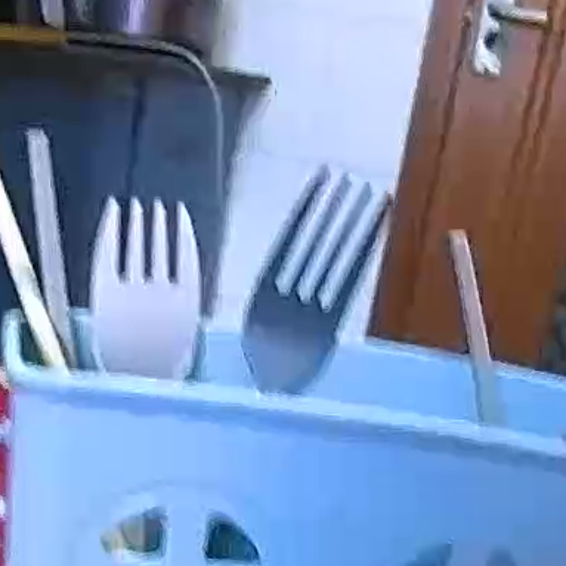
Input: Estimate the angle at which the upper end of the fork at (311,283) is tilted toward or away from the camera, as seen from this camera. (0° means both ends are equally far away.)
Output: 8 degrees toward the camera.
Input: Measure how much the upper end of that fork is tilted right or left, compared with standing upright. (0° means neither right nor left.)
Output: 13 degrees right.
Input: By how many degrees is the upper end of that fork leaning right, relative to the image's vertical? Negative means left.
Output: 25
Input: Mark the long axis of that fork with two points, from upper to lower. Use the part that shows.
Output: (359,178) and (263,390)
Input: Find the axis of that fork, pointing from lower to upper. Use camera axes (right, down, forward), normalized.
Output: x=0.39, y=-0.91, z=-0.15
